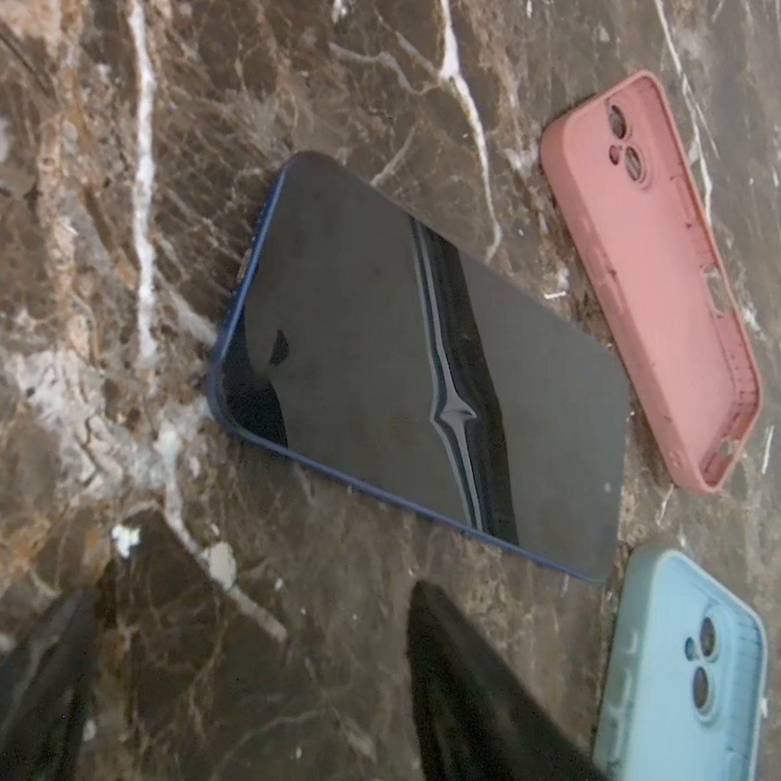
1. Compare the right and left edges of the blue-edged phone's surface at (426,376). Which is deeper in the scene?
Right.
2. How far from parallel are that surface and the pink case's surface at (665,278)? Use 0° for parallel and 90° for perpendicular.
2 degrees.
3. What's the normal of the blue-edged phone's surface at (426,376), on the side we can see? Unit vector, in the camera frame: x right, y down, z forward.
x=0.69, y=-0.03, z=-0.72
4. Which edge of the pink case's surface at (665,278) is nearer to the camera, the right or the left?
Left.
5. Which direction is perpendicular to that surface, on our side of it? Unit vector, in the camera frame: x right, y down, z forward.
x=0.68, y=0.00, z=-0.73
